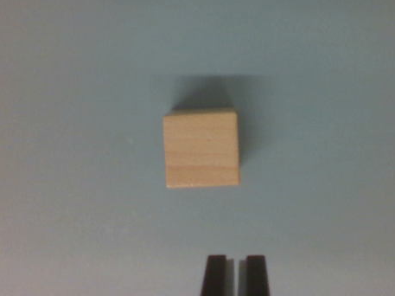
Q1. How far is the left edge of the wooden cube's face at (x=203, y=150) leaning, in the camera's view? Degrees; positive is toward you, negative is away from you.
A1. -3

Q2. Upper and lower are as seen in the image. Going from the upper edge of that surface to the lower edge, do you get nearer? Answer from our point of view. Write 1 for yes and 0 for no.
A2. 0

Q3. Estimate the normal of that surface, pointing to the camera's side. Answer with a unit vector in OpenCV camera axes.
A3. (-0.06, 0.15, -0.99)

